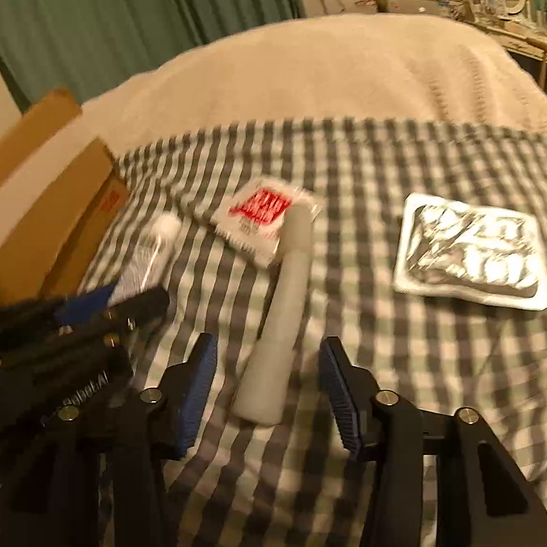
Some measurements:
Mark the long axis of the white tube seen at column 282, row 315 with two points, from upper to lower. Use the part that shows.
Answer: column 307, row 205 and column 255, row 423
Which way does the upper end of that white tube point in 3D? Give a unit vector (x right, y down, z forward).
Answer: [0.23, -0.86, 0.46]
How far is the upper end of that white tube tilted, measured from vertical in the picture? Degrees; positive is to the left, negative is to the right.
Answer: -14
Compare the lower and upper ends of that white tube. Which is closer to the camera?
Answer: lower
